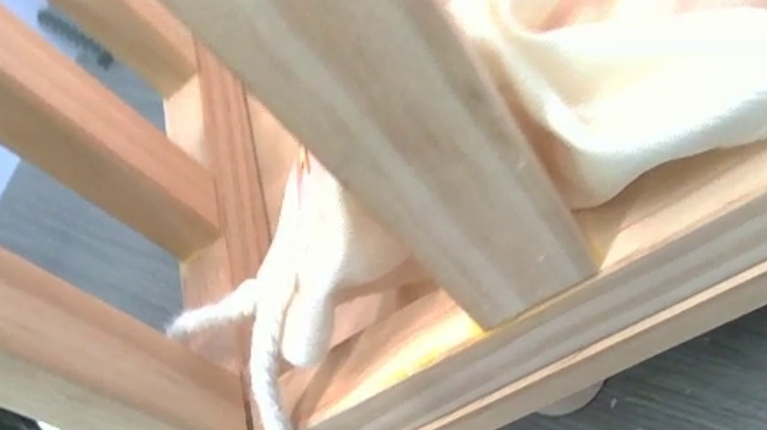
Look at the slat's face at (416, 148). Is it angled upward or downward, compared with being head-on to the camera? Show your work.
Normal (right, down, forward): (0.22, 0.66, -0.71)
Result: downward
